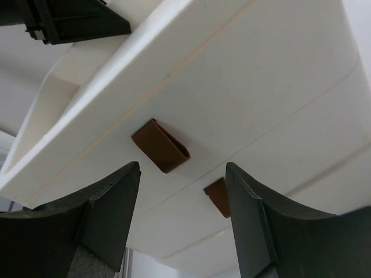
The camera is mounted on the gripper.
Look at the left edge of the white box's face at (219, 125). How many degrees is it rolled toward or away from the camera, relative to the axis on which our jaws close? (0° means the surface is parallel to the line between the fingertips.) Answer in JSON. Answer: {"direction": "toward", "degrees": 8}
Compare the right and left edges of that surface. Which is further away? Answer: Right
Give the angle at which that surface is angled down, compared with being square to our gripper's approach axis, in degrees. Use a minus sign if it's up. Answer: -14
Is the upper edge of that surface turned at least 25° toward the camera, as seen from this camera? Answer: Yes
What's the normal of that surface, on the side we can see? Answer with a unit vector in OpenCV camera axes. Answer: (0.11, 0.59, -0.80)
